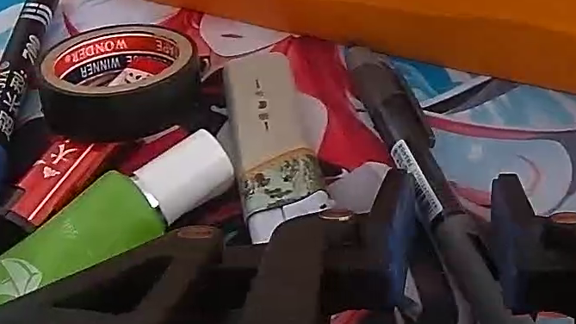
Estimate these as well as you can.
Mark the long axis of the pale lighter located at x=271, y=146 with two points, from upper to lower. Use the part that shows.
x=256, y=53 and x=289, y=238
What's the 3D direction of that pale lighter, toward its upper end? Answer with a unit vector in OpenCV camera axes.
(-0.14, -0.69, 0.71)
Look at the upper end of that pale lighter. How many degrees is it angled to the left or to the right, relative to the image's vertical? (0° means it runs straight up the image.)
10° left.
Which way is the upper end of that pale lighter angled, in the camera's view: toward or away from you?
Away.
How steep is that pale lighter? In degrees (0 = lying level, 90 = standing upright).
1°.
